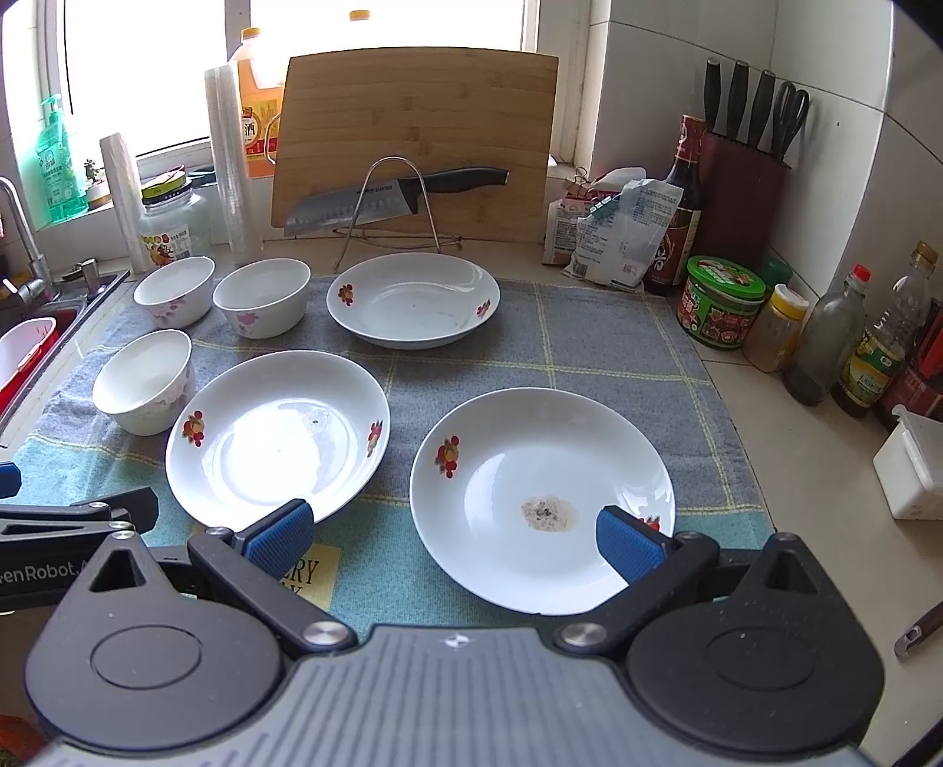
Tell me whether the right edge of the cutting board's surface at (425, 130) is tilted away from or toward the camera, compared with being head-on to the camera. Toward the camera.
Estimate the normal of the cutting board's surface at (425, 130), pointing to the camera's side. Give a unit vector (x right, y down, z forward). (-0.09, 0.36, -0.93)
